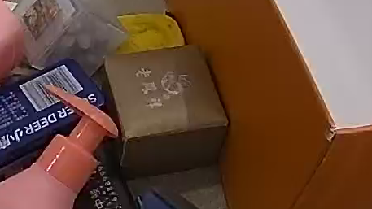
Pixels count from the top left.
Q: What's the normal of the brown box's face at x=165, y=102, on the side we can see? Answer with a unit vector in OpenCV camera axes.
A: [0.18, -0.62, -0.76]
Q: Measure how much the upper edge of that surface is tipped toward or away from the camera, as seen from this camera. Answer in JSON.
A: {"direction": "away", "degrees": 39}
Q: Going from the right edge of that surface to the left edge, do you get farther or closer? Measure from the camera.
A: closer
